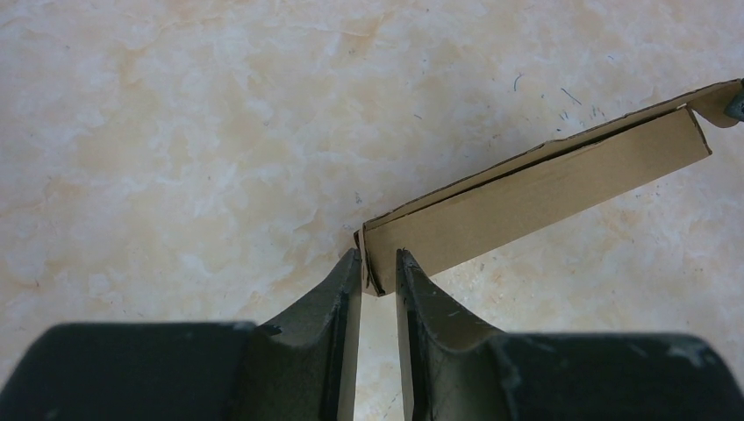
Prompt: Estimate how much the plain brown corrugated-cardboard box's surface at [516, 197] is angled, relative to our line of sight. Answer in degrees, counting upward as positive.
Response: 6

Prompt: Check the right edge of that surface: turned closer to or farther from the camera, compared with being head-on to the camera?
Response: Farther

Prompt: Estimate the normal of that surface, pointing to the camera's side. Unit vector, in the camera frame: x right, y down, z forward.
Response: [0.17, -0.06, -0.98]

